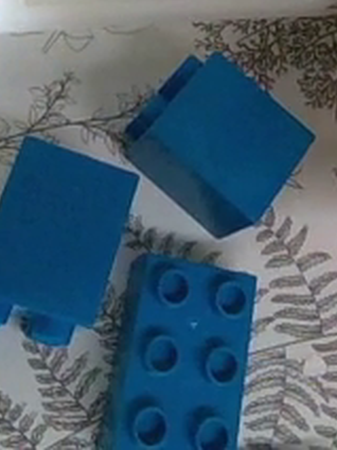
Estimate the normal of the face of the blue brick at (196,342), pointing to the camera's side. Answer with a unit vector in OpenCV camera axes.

[0.27, -0.16, -0.95]

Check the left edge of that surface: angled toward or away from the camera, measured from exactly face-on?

Toward.

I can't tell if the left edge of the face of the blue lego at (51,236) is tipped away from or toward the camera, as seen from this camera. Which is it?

Toward.

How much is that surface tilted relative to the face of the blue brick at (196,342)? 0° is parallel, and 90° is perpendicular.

1 degree.

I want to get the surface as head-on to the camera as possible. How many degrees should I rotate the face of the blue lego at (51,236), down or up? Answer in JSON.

{"turn": "down", "degrees": 8}

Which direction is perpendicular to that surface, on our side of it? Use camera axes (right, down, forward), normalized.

[0.26, -0.15, -0.95]

